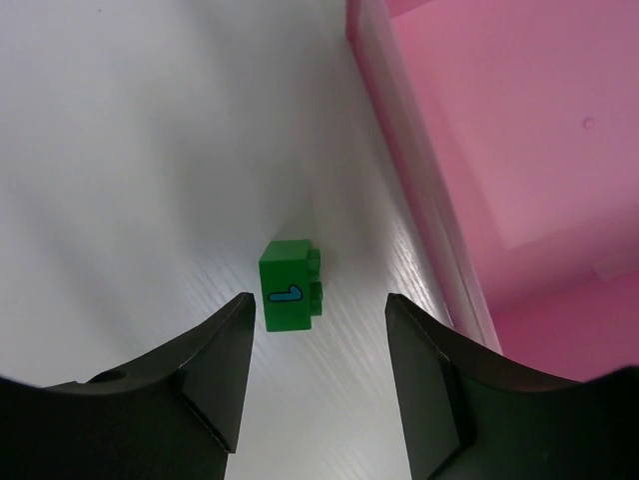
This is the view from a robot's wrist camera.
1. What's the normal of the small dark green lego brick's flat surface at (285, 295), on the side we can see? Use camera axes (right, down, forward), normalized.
(-0.02, 0.24, -0.97)
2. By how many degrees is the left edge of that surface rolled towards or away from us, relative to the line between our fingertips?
0 degrees
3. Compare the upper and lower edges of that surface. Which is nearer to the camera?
the upper edge
